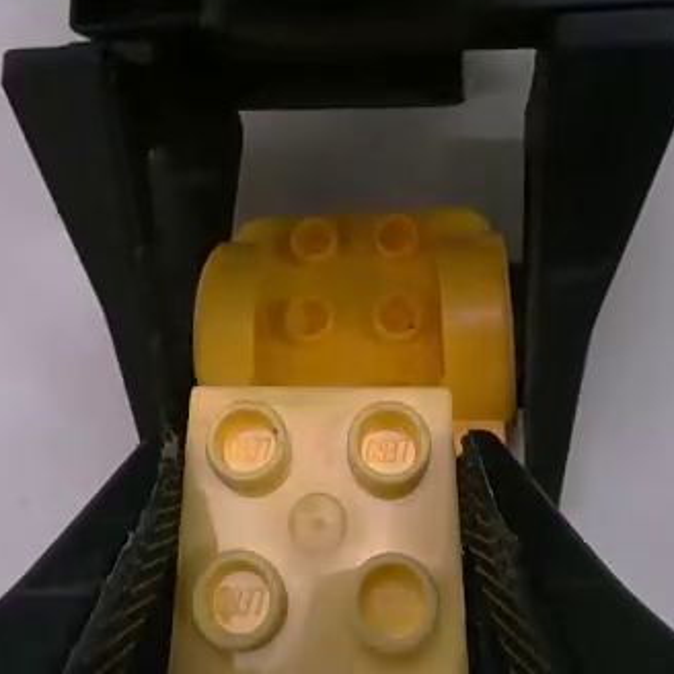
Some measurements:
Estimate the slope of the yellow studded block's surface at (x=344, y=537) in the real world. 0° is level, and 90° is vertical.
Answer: 7°
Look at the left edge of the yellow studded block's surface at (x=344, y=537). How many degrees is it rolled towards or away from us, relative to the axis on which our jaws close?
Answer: away by 4°
